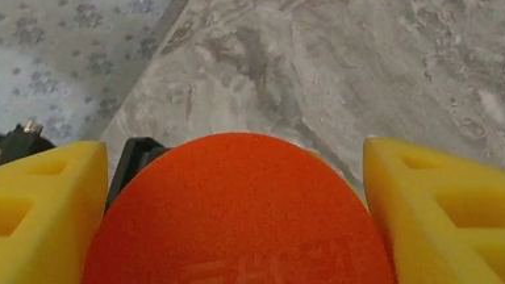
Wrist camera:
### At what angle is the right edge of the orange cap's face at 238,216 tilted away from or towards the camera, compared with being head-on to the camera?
3 degrees towards the camera.

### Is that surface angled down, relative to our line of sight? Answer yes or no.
No.

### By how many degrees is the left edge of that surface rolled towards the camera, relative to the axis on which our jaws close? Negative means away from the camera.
-3

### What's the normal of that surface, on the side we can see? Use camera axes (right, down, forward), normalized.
x=-0.04, y=-0.40, z=-0.92

